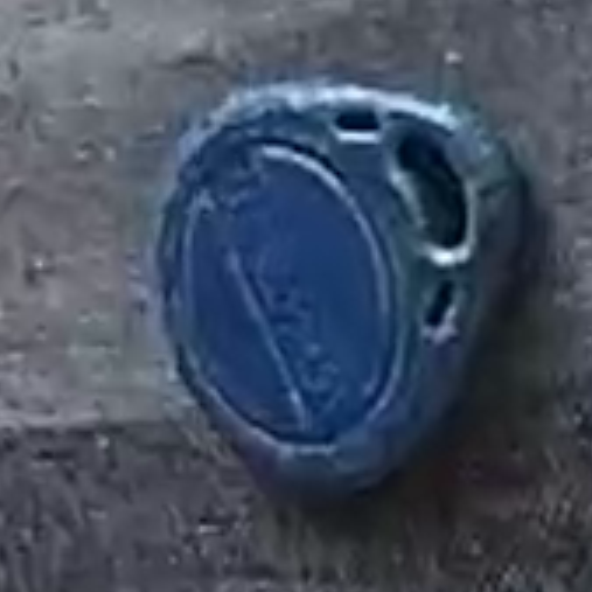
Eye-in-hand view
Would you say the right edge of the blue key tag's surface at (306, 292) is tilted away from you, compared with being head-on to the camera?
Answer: No.
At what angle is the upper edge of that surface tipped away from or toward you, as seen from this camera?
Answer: 7 degrees toward me.
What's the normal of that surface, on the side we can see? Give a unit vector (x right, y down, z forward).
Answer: x=-0.63, y=0.09, z=-0.77
